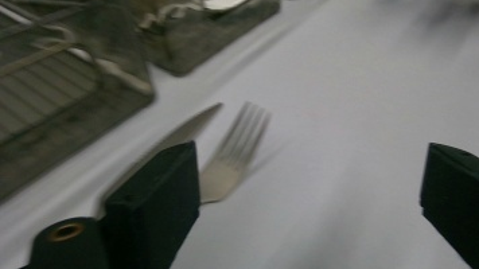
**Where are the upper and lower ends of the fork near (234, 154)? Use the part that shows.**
(261, 108) and (205, 203)

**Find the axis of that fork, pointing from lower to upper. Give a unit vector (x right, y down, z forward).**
x=0.42, y=-0.70, z=0.58

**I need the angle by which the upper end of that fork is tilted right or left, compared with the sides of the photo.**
30 deg right

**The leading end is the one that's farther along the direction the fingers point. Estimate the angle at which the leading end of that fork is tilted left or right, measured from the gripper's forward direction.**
22 deg right

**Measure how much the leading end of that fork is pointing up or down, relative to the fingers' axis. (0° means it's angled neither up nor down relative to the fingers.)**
31 deg up

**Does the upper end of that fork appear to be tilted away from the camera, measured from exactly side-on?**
Yes

